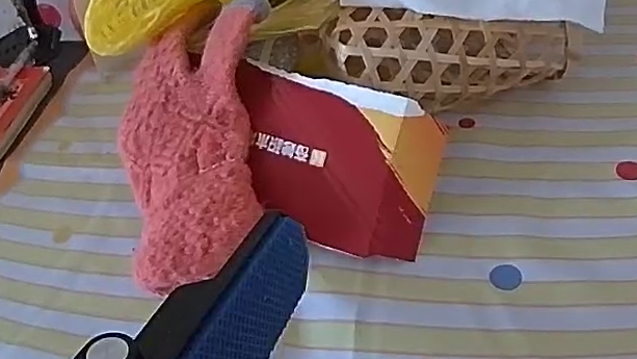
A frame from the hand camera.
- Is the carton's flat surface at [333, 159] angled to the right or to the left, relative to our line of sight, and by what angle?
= 23 degrees left
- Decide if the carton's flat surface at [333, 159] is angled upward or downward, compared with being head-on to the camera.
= Up
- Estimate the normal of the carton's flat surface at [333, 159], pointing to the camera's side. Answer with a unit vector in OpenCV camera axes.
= (-0.40, -0.12, -0.91)
